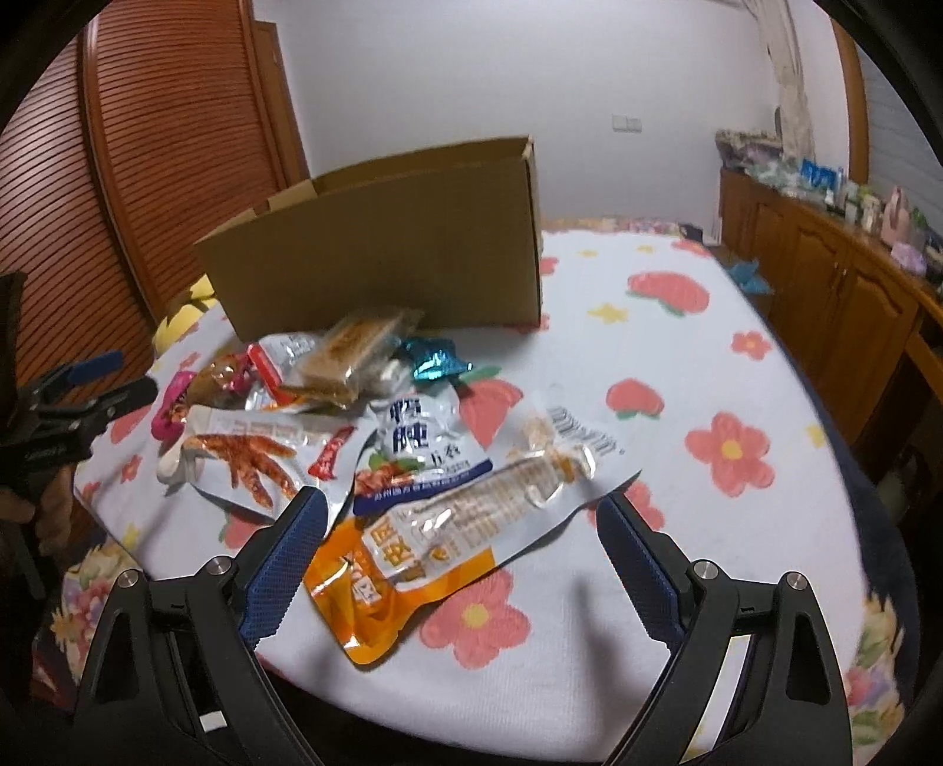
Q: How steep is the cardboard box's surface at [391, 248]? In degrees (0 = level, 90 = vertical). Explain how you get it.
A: Normal (right, down, forward): (-0.16, 0.71, -0.69)
Up: (-0.15, -0.74, -0.66)
Result: 87 degrees
